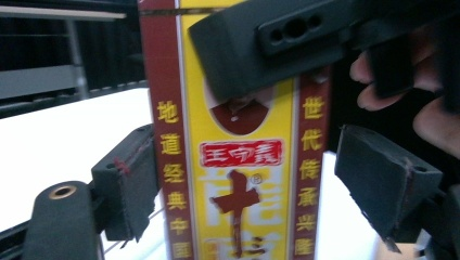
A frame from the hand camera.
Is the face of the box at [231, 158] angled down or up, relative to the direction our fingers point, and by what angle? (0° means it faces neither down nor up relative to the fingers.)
Down by 1°.
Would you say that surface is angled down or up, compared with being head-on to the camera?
Down.
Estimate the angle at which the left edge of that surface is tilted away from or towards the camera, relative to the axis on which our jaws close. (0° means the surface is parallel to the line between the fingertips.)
Away by 1°.
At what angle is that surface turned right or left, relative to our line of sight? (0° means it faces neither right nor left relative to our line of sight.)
Left by 1°.
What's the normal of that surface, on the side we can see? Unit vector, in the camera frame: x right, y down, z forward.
x=-0.02, y=0.32, z=-0.95
